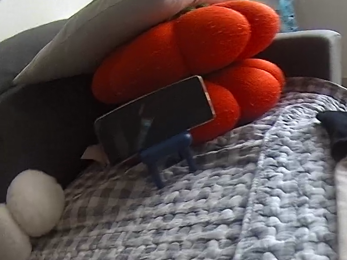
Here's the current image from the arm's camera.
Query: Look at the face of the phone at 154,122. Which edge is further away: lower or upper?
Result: upper
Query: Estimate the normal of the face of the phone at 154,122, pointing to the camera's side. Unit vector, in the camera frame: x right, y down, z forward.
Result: (0.08, -0.23, -0.97)
